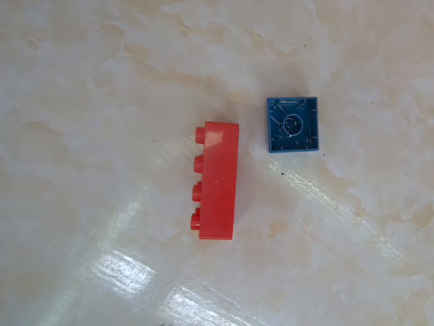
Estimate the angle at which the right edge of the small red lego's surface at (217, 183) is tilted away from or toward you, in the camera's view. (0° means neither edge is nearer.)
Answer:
Toward by 4 degrees
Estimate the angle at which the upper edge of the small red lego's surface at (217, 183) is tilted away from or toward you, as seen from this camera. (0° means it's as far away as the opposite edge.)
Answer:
Toward by 7 degrees
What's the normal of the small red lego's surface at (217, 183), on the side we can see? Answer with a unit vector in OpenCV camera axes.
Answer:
x=-0.07, y=0.06, z=-1.00
